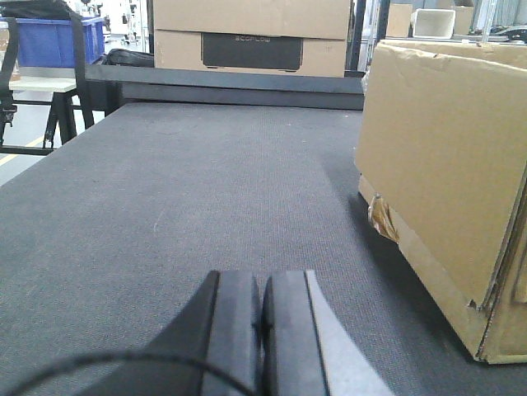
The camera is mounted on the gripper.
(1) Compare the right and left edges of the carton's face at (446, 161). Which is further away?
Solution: left
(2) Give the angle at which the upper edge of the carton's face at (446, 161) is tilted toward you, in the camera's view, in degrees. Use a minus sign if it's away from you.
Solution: -3
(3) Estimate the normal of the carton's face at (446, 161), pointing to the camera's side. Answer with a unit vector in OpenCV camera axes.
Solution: (-1.00, -0.01, -0.09)
